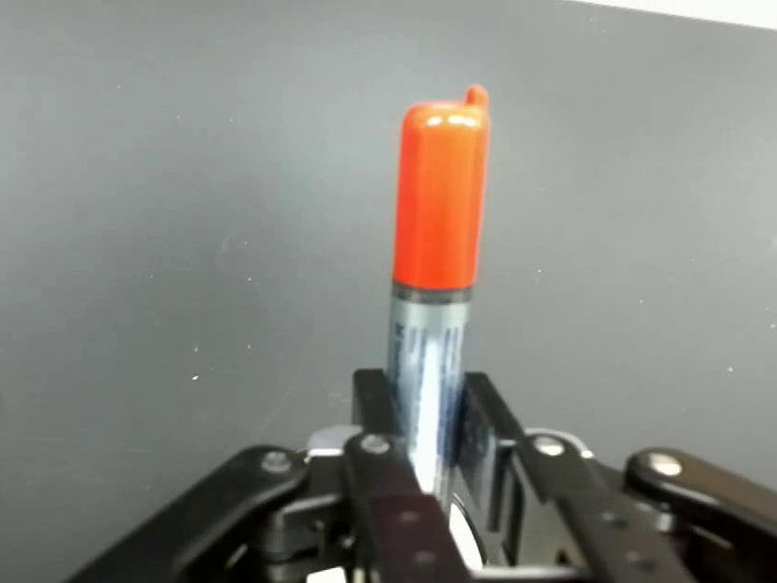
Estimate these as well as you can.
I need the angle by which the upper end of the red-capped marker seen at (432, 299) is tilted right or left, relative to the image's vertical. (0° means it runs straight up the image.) Right by 3 degrees
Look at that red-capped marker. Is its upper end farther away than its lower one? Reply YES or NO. NO
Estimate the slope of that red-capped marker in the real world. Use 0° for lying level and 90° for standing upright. 27 degrees
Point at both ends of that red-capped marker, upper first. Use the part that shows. (445, 85) and (420, 505)
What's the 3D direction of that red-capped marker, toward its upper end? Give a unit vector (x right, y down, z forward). [0.03, -0.96, -0.27]
